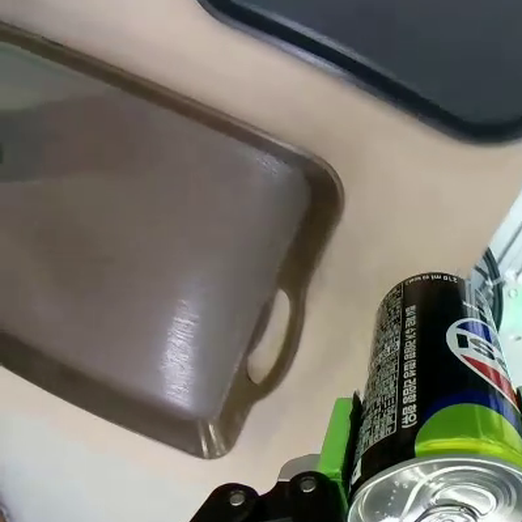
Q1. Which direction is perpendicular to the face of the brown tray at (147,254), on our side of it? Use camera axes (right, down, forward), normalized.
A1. [-0.15, 0.43, -0.89]

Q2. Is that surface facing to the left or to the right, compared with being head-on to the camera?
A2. left

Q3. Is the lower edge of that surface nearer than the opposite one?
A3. no

